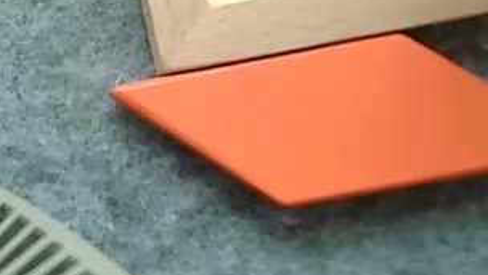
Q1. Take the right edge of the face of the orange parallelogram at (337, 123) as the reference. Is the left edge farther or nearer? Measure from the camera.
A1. Nearer

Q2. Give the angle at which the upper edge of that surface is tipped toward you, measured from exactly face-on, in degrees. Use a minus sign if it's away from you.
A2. -2

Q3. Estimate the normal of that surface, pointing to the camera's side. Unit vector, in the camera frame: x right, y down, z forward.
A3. (0.20, -0.01, -0.98)

